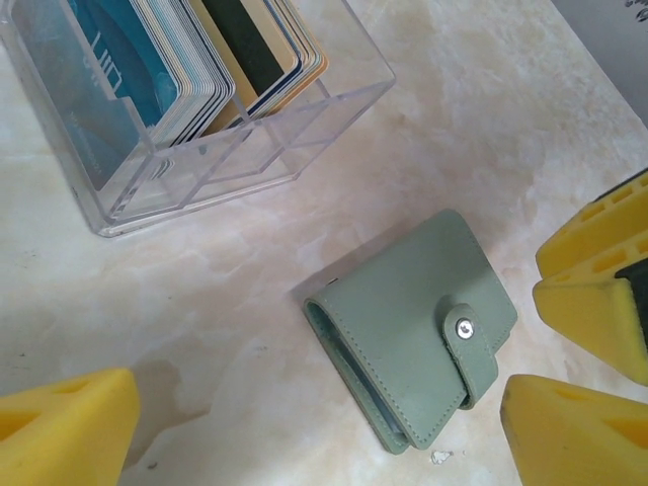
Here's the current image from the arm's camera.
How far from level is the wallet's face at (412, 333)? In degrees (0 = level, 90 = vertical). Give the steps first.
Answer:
Normal (right, down, forward): [0.47, -0.36, -0.80]
Up: [0.45, -0.39, -0.80]
Result: 2 deg
